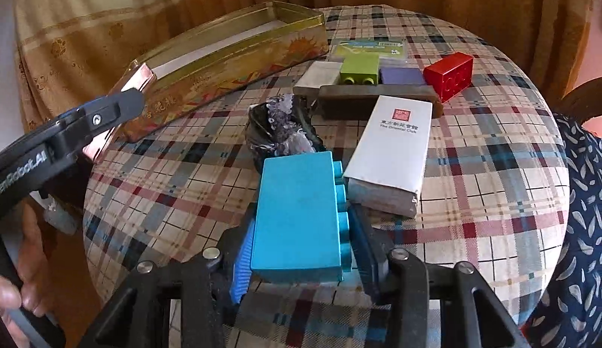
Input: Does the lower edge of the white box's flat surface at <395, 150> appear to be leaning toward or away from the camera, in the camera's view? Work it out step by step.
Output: Normal (right, down, forward): x=-0.23, y=-0.60, z=-0.77
Result: Toward.
